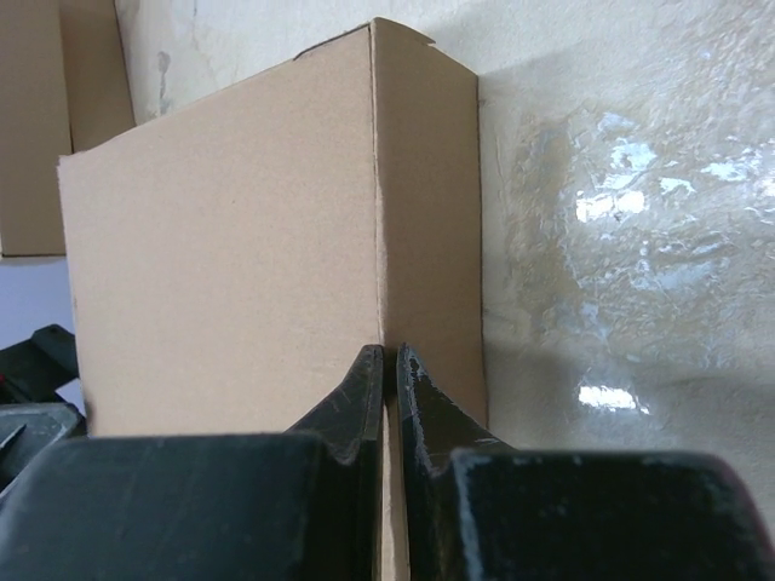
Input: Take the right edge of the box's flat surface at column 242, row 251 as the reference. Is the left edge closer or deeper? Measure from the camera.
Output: Deeper.
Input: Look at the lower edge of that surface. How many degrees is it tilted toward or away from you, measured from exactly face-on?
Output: 5° away from me.
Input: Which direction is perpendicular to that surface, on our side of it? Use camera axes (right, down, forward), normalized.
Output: [-0.62, 0.10, -0.78]
